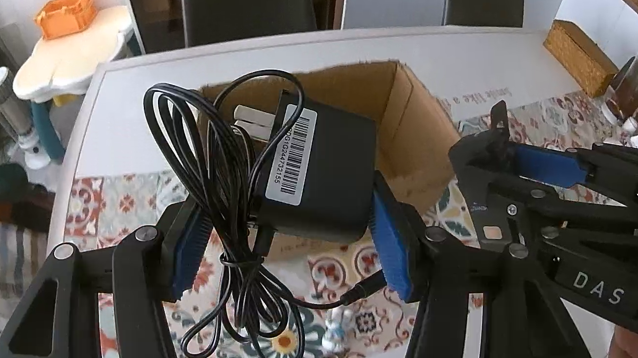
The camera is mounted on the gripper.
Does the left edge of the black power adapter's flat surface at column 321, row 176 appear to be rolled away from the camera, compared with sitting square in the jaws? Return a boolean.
False

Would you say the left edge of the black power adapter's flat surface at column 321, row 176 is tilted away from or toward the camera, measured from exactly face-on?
Toward the camera.

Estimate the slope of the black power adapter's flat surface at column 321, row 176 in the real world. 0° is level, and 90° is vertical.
18°.

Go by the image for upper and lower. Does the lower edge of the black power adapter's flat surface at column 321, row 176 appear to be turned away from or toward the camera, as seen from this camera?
Toward the camera.

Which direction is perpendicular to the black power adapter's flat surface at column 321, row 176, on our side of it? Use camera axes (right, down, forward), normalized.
(0.30, -0.28, -0.91)

